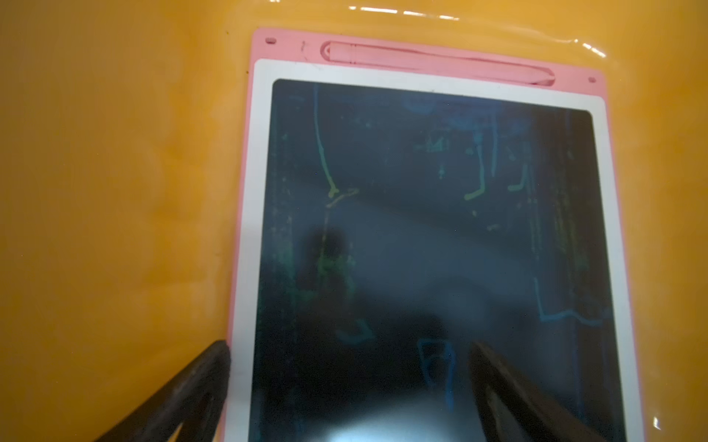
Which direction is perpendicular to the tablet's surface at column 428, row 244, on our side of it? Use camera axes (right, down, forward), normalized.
[0.13, -0.07, -0.99]

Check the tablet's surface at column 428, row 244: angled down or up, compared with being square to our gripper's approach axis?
up

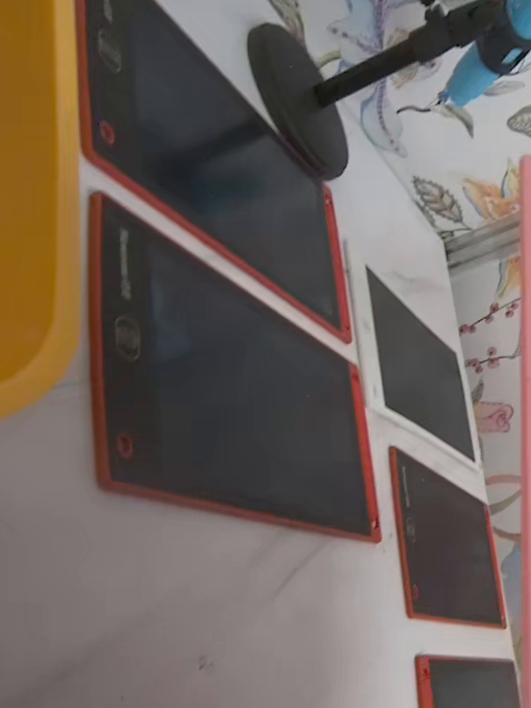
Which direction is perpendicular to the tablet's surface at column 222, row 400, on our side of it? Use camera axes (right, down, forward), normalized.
[0.77, -0.34, -0.55]

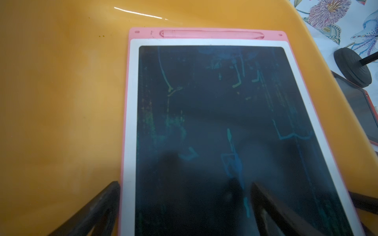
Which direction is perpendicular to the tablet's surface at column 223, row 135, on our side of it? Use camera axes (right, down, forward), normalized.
[0.11, -0.29, -0.95]

